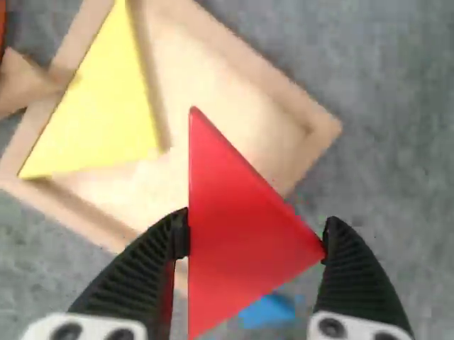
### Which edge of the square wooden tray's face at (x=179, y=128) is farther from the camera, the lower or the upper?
Lower

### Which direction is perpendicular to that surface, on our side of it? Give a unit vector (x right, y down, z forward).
(0.02, 0.31, -0.95)

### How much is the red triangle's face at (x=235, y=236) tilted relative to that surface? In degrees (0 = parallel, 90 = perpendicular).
8°

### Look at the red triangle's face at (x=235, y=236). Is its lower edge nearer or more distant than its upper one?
More distant

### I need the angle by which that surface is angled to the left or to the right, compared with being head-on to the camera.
1° left

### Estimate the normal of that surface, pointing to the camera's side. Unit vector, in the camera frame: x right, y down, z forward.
(-0.04, 0.43, -0.90)

